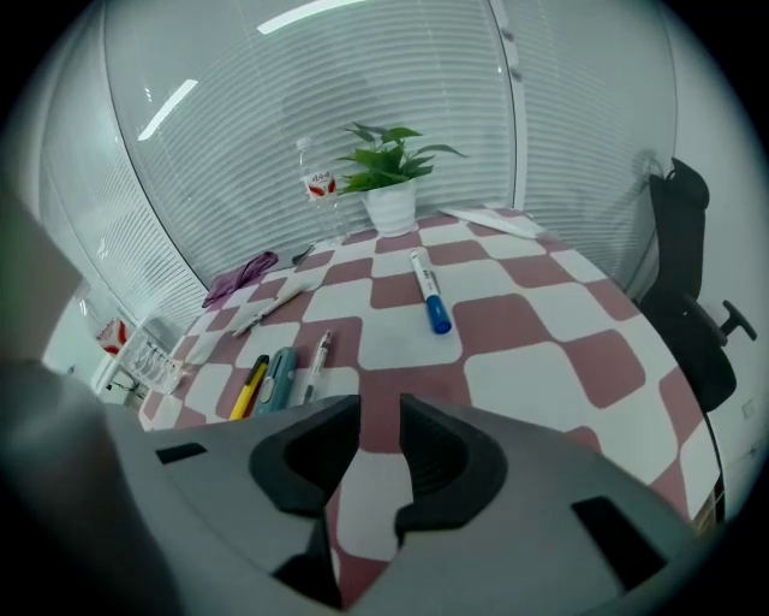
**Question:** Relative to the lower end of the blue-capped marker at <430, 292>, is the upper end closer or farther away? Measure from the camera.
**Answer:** Farther away.

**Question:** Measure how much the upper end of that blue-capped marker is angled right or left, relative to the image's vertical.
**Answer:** Left by 21°.

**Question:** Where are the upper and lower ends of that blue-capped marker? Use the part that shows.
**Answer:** <413, 250> and <445, 333>

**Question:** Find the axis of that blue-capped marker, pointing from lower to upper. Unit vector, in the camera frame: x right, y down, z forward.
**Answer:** [-0.05, -0.69, 0.72]

